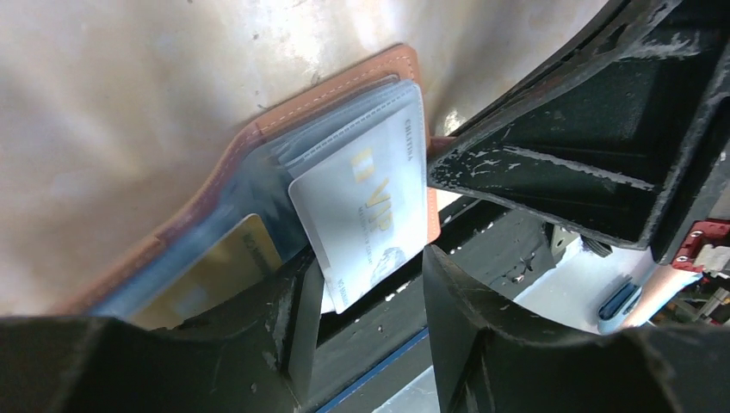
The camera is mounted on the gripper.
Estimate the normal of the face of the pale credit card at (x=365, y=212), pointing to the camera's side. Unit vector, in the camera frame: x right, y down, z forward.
(0.60, 0.50, -0.62)
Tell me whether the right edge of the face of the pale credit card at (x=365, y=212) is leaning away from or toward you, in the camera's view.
away
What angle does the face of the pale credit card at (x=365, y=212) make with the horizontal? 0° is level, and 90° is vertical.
6 deg
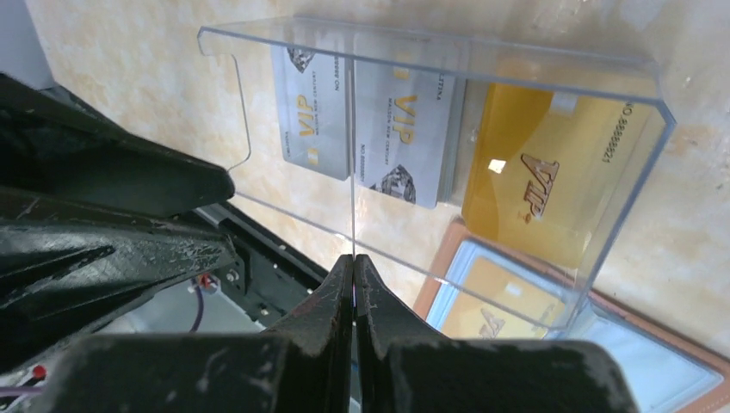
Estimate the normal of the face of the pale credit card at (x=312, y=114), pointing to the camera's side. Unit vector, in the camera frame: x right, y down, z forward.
(-0.53, 0.47, -0.70)
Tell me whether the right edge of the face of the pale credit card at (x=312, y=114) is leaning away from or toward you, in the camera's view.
toward
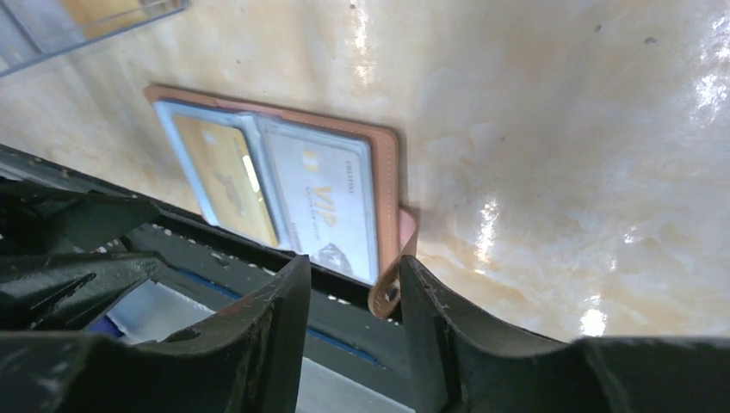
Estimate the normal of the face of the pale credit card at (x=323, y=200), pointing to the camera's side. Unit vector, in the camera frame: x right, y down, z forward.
(-0.46, 0.58, -0.67)
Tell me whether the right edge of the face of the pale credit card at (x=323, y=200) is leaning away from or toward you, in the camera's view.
toward
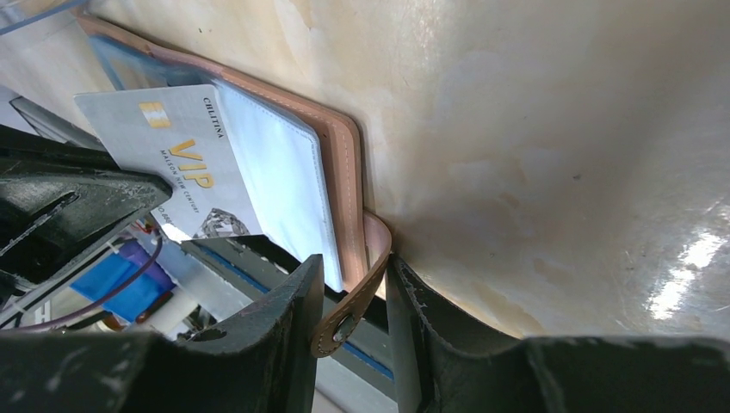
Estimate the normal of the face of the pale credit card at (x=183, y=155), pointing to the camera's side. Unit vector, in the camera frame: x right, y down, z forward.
(-0.01, 0.75, -0.66)
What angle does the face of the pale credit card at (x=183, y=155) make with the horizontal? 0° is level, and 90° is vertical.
35 deg
